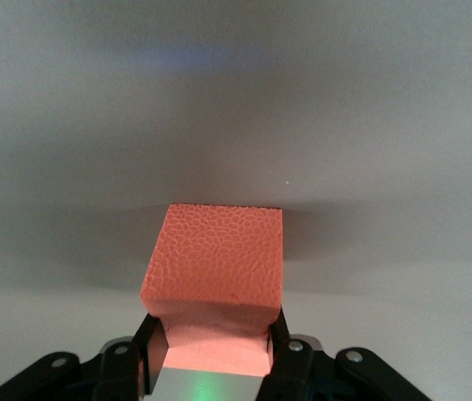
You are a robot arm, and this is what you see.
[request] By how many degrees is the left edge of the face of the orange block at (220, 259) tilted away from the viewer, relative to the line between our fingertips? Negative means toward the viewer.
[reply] 0
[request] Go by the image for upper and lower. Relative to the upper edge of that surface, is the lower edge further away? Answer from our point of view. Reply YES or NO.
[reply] NO
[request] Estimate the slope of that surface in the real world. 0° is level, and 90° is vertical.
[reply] 83°.
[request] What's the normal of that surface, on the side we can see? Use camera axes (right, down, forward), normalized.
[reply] (-0.01, -0.71, -0.71)
